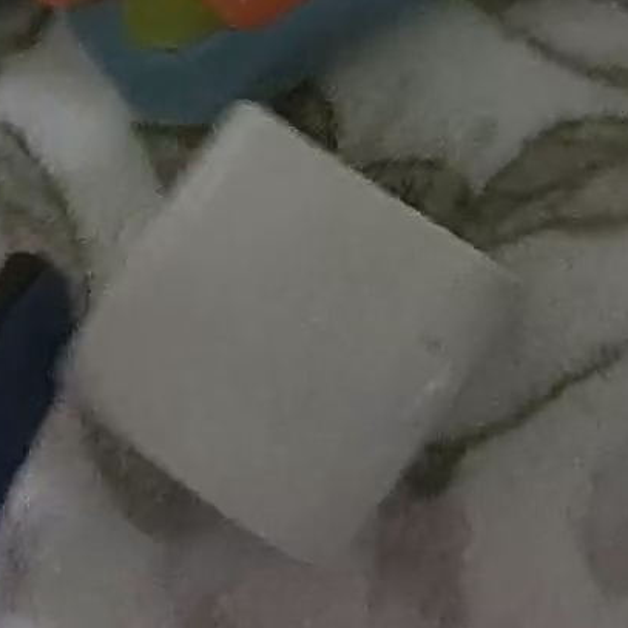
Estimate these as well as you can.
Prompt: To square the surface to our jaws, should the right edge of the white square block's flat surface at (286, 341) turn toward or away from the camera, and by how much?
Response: turn it toward the camera by 1°

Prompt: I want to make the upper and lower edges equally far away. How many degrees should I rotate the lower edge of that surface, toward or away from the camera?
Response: turn it toward the camera by 8°

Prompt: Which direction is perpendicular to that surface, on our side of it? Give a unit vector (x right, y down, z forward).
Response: [-0.06, 0.11, -0.99]

